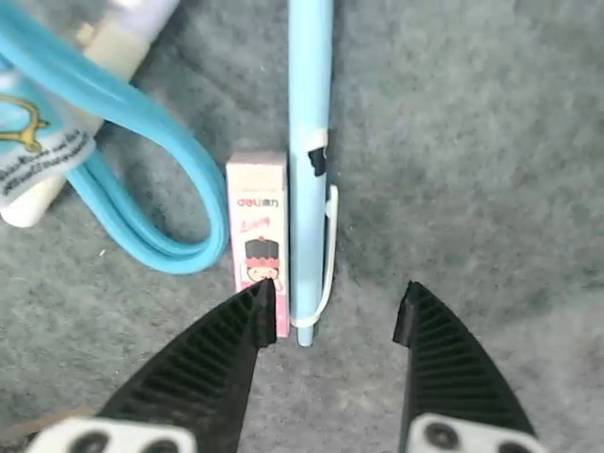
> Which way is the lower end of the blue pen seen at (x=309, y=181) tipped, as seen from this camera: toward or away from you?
Away.
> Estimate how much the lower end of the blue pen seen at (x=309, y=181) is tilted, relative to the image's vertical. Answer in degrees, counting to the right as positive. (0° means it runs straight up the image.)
0
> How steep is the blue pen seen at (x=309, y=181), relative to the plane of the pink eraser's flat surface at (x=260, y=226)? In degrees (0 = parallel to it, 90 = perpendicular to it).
1 degree.
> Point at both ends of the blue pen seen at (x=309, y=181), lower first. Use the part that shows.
(x=309, y=345) and (x=309, y=0)
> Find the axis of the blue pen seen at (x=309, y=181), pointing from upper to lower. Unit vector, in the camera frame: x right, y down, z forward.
x=0.01, y=0.91, z=0.41
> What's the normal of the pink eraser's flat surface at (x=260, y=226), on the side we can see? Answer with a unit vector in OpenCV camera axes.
x=-0.06, y=0.42, z=-0.90
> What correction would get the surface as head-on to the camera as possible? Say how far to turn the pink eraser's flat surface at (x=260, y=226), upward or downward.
Turn it 25 degrees up.
